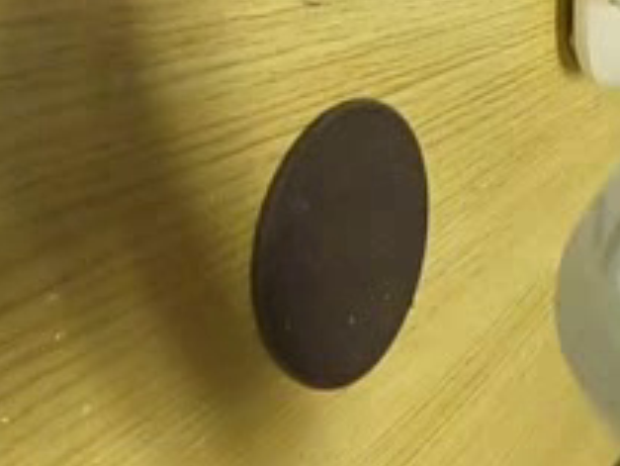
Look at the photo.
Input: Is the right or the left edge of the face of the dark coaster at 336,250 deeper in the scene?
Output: Right.
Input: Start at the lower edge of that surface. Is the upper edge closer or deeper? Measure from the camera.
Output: Closer.
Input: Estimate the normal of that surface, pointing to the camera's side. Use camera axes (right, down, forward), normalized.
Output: (0.77, 0.21, -0.60)
